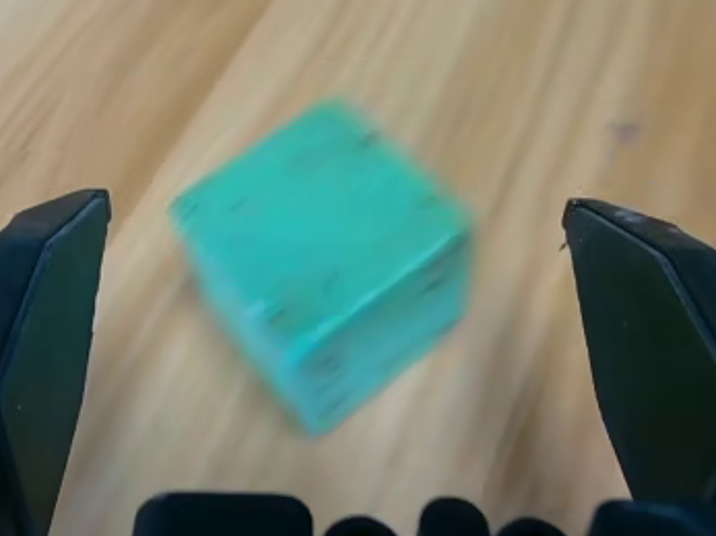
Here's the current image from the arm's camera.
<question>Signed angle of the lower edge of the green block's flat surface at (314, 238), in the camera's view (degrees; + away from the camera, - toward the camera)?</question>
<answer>-32</answer>
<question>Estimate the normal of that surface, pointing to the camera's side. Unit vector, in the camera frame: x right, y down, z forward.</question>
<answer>(-0.10, -0.50, -0.86)</answer>
